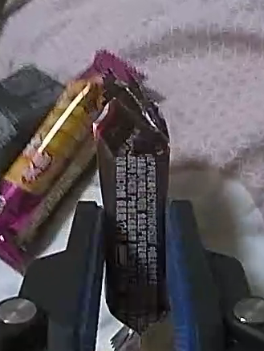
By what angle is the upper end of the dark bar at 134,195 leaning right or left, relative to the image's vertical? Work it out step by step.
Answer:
Ends: upper 125,54; lower 143,335
Result: 4° left
